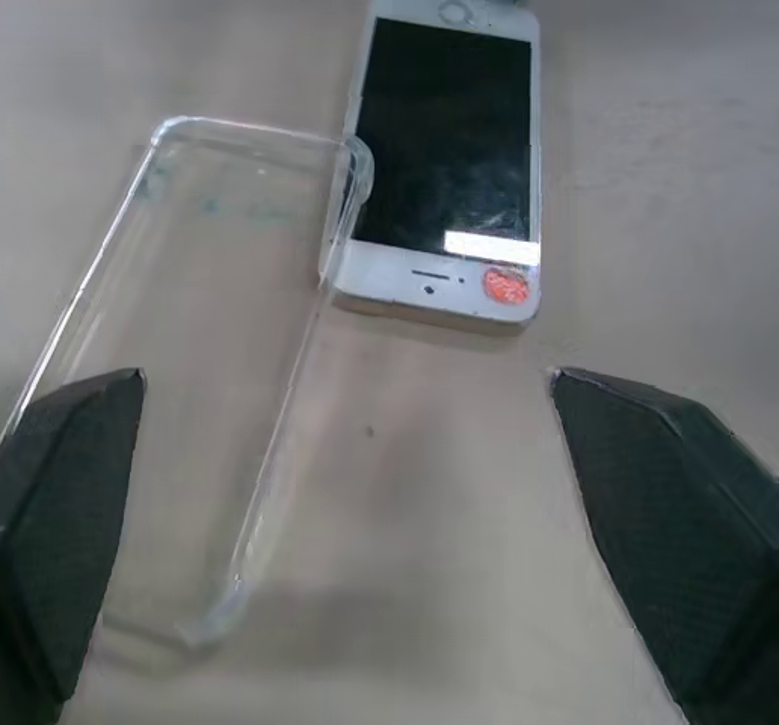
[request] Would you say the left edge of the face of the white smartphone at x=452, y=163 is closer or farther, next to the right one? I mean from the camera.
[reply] Closer
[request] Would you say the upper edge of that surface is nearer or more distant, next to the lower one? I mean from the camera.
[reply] More distant
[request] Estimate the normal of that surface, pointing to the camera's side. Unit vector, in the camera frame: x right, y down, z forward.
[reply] (0.18, -0.41, -0.89)
